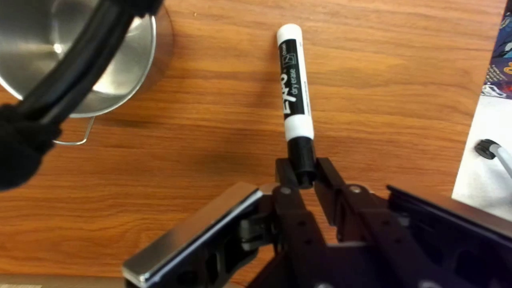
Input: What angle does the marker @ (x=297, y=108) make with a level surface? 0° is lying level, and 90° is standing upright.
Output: 42°
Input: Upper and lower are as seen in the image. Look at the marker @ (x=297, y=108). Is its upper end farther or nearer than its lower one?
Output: Farther
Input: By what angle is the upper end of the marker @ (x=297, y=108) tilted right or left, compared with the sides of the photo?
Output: Left by 5°
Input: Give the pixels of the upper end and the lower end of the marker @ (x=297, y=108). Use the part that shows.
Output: (x=289, y=23) and (x=305, y=188)
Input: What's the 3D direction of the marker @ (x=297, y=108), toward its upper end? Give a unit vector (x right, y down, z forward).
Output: [-0.02, -0.90, 0.44]
